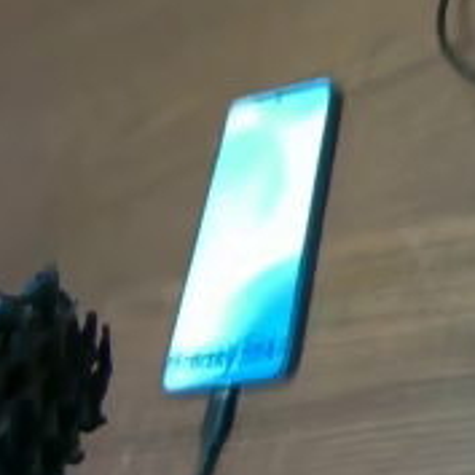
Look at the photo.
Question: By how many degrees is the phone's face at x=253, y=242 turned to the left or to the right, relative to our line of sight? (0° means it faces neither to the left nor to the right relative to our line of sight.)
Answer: left by 44 degrees

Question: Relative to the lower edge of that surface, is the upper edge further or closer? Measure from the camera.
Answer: further

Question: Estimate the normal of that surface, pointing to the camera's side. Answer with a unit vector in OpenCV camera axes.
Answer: x=-0.65, y=-0.37, z=-0.66

